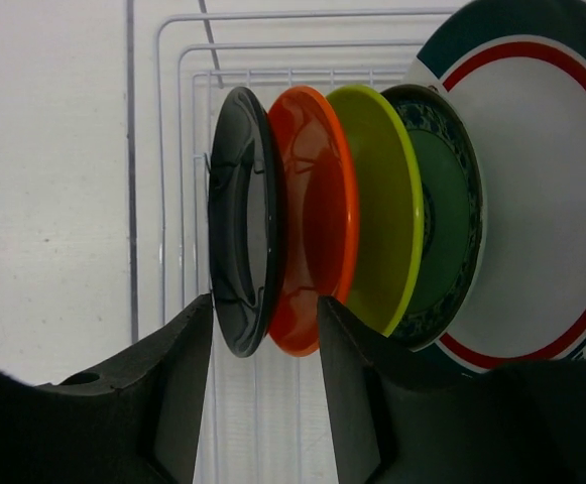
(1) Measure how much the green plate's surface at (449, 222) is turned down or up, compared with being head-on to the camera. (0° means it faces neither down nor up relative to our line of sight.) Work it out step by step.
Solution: Normal (right, down, forward): x=-0.91, y=0.00, z=-0.41
Result: Up by 2 degrees.
